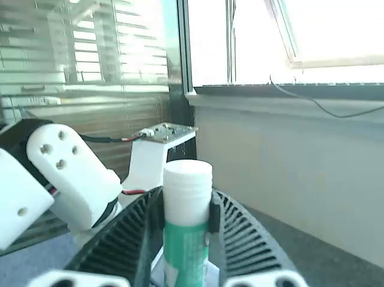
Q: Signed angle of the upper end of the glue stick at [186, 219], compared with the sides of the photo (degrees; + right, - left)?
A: 0
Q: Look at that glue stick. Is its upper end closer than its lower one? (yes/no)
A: yes
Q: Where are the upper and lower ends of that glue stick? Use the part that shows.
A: [186, 160] and [186, 286]
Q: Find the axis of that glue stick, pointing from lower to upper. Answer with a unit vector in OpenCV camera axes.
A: (0.01, -0.99, -0.15)
